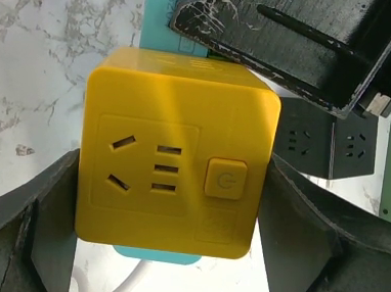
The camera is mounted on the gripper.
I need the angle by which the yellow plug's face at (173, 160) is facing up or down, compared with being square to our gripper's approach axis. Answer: 39° up
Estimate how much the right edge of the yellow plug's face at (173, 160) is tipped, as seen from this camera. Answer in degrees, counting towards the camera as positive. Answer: 0
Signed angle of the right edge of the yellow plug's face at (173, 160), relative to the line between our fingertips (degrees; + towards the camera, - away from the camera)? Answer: -1
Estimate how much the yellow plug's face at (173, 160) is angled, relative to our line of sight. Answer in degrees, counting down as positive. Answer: 19
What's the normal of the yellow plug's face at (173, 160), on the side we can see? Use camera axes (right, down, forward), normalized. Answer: [0.06, 0.29, -0.96]
